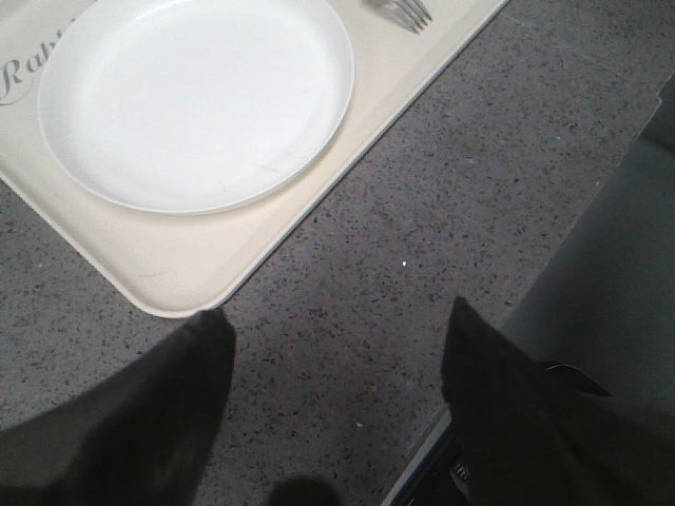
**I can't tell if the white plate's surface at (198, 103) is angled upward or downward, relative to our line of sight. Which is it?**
upward

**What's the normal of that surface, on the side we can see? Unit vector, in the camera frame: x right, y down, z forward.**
x=-0.04, y=-0.37, z=-0.93

